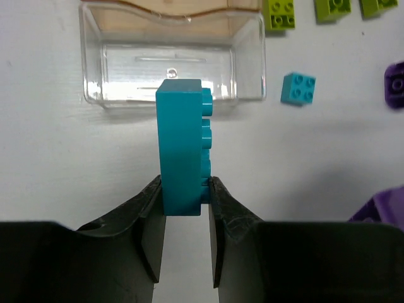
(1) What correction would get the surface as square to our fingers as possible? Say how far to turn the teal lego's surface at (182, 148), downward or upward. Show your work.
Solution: Normal (right, down, forward): (0.03, 0.41, -0.91)
Fingers: (0.00, -0.77, 0.64)
Result: turn it 26 degrees downward
